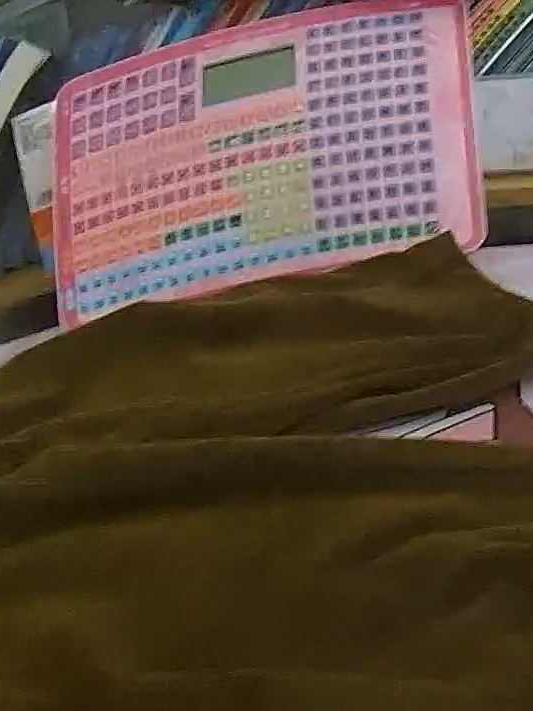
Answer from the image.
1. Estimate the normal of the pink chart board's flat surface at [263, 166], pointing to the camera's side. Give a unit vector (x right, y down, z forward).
(-0.23, -0.04, -0.97)
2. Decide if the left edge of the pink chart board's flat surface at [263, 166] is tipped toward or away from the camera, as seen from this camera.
away from the camera
